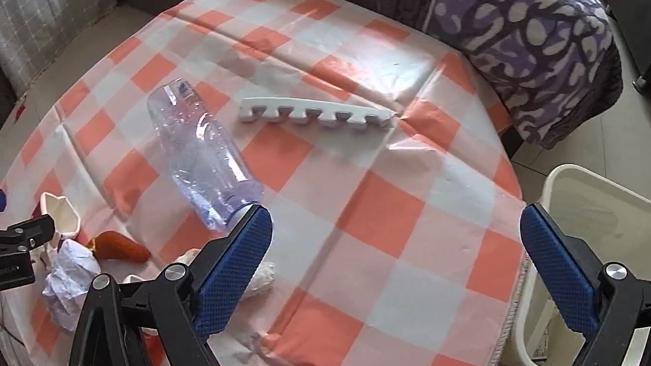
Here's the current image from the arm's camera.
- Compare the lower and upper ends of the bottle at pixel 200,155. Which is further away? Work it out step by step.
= Ends: lower 240,223; upper 166,83
Axis, upper to lower (right, down, forward): [0.63, 0.69, -0.37]
Result: upper
